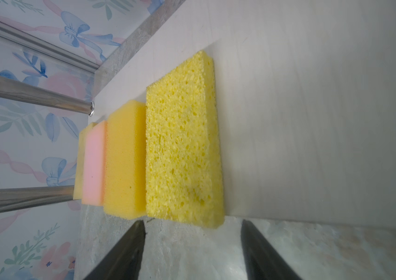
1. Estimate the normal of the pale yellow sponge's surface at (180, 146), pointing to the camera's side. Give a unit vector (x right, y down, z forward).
(-0.61, -0.11, -0.79)
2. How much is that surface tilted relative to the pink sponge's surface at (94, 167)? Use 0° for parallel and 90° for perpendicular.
1°
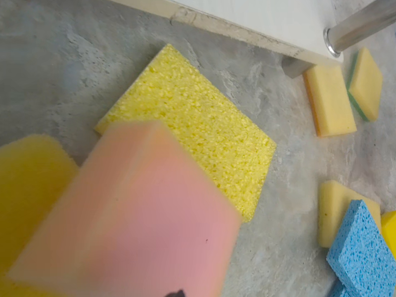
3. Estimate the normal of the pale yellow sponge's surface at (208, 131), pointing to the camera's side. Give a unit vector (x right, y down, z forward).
(0.48, -0.24, -0.84)
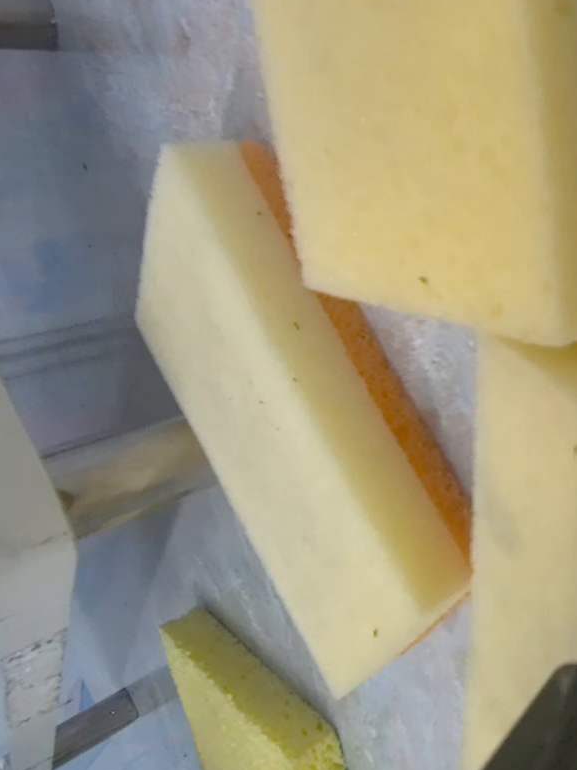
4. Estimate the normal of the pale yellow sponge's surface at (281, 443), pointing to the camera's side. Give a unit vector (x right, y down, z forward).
(-0.89, 0.29, -0.36)
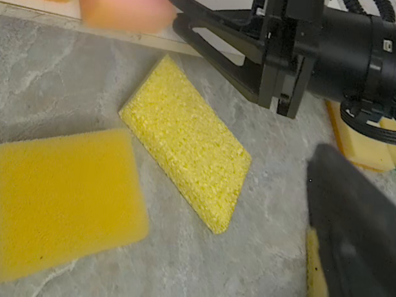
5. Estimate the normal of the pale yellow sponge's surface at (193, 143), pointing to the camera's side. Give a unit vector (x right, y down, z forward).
(0.63, -0.27, -0.73)
